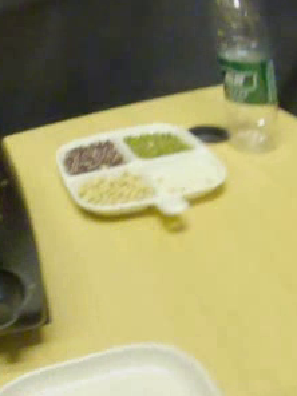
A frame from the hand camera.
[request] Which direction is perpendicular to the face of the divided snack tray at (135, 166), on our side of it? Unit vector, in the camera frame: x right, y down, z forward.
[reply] [-0.02, -0.78, -0.62]
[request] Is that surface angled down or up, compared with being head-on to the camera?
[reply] up
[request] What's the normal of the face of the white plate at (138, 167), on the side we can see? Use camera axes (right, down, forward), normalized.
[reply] [-0.02, -0.78, -0.62]
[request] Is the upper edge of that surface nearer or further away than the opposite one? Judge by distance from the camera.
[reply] further away
